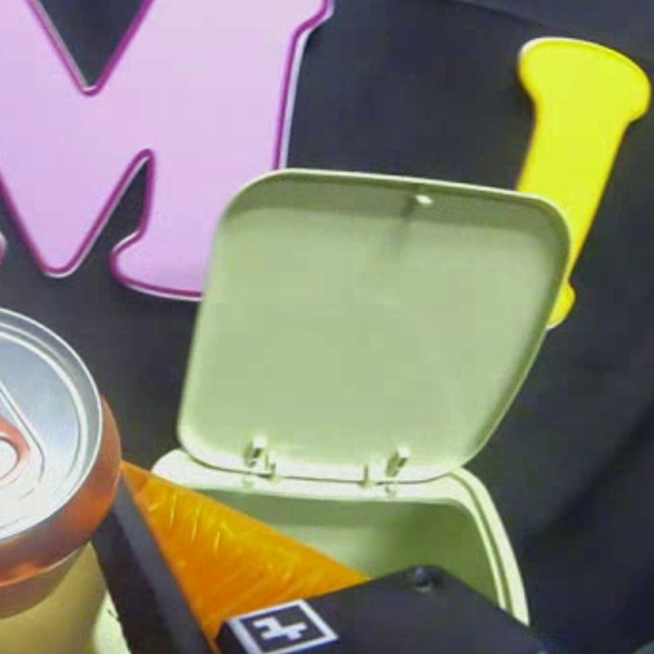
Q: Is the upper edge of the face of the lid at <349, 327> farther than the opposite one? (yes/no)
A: No
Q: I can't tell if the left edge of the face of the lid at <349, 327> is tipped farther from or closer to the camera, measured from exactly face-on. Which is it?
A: Closer
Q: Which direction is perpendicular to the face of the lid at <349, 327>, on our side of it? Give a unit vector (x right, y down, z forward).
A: x=0.15, y=0.37, z=-0.91
